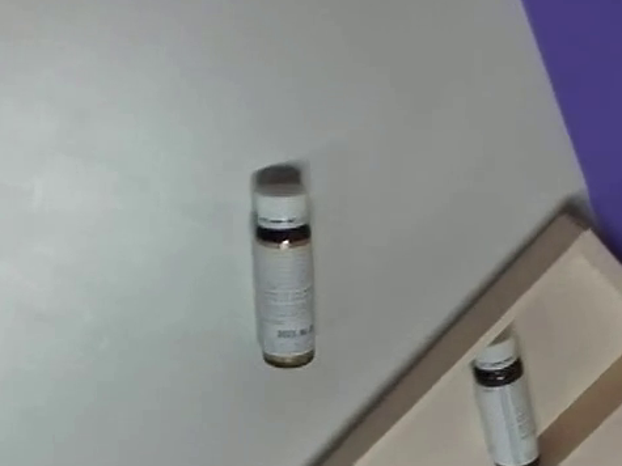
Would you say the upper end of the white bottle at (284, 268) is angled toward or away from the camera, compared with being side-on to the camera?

toward the camera

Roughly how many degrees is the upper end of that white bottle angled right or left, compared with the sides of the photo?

2 degrees left

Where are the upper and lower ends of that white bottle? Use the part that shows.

(281, 165) and (288, 367)

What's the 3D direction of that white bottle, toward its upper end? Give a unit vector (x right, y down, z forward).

x=-0.02, y=-0.95, z=-0.30

